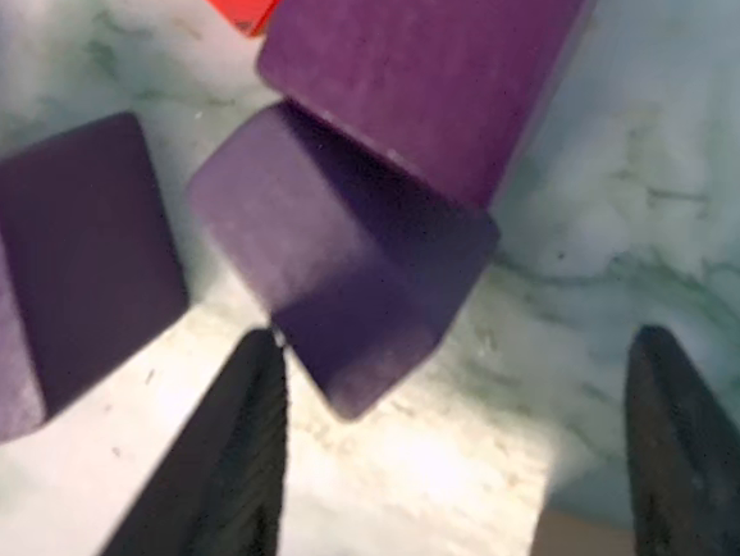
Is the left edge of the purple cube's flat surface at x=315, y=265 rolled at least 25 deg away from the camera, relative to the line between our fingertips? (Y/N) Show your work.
Normal (right, down, forward): (-0.34, 0.32, -0.88)
Line between the fingertips: (1.00, 0.02, -0.07)
Result: N
